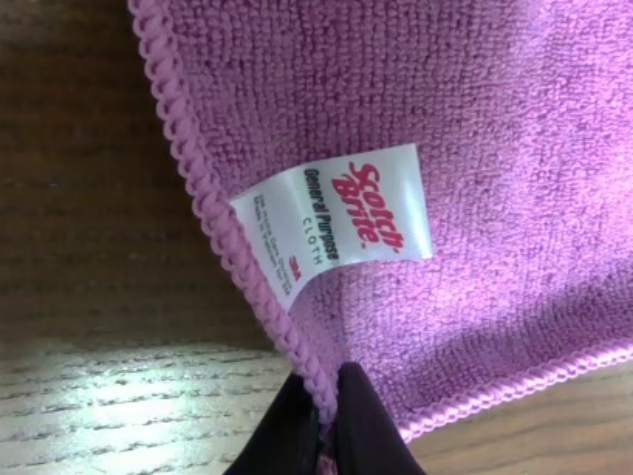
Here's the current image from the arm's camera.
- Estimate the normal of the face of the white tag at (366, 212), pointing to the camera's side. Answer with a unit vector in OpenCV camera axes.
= [0.17, 0.41, -0.90]
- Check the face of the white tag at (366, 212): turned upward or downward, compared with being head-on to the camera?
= down
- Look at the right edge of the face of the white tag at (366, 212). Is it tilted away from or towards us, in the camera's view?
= away
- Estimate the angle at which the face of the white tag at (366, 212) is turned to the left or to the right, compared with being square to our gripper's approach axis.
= right by 11°
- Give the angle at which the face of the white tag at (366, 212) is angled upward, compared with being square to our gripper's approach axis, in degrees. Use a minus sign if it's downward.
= 5
